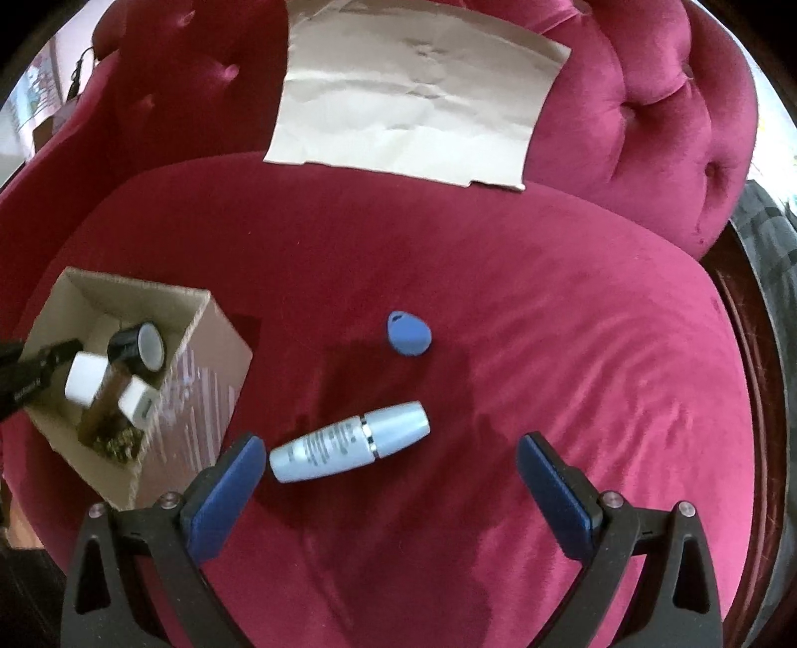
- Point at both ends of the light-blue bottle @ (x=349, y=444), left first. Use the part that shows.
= (x=271, y=471) and (x=426, y=414)
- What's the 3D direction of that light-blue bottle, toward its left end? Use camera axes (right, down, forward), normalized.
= [-0.92, 0.32, -0.21]
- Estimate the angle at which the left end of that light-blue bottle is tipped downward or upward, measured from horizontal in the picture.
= Down by 20 degrees
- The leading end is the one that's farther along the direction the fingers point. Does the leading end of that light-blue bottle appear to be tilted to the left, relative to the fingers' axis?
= No
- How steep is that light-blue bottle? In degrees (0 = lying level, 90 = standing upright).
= 1 degree
